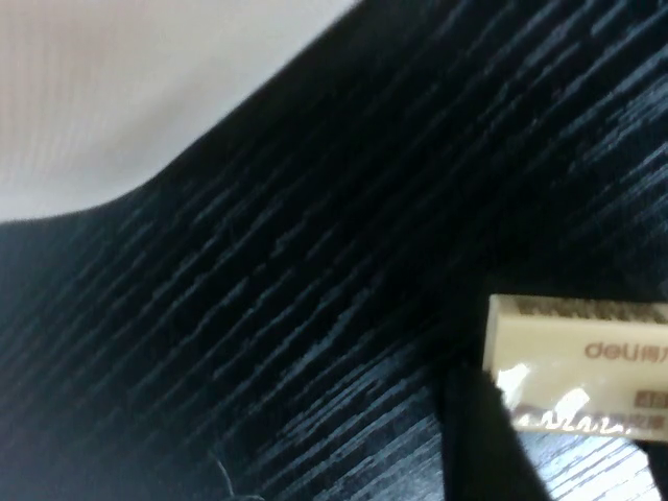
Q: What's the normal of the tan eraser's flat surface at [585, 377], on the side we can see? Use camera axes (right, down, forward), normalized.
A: (-0.09, 0.20, -0.97)
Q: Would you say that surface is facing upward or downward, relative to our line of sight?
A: down
